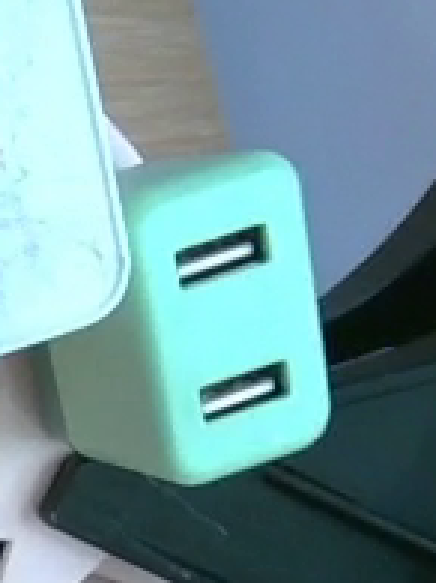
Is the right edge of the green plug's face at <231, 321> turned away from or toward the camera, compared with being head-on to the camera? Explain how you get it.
Normal (right, down, forward): x=0.46, y=0.06, z=-0.88
Result: away
